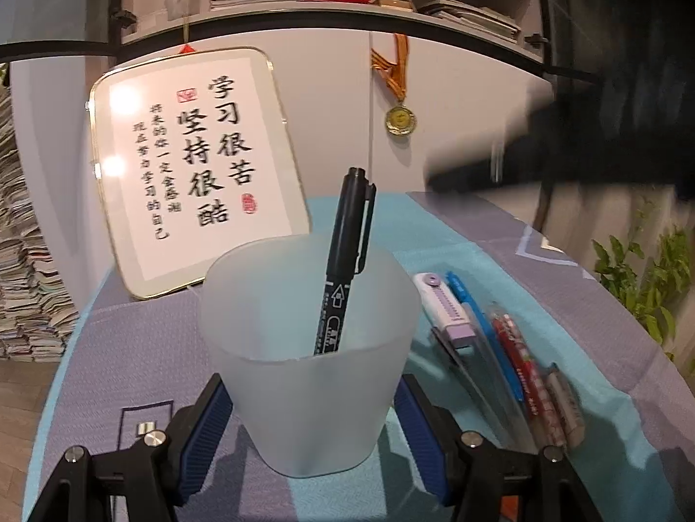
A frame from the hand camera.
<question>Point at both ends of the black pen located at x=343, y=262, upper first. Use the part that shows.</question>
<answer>x=360, y=168 and x=325, y=356</answer>
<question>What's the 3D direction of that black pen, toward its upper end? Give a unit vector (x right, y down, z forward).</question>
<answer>x=0.18, y=-0.97, z=-0.18</answer>
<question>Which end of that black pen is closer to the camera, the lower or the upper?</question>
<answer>Upper.</answer>
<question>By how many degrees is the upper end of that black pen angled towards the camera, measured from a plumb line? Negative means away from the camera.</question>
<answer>-21</answer>
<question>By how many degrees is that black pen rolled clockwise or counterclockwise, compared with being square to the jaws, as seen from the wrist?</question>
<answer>8° clockwise.</answer>
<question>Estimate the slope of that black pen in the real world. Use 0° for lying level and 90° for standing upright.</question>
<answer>68°.</answer>
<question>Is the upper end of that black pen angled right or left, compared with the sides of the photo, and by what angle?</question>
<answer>10° right.</answer>
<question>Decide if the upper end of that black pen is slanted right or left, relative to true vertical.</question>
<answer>Right.</answer>
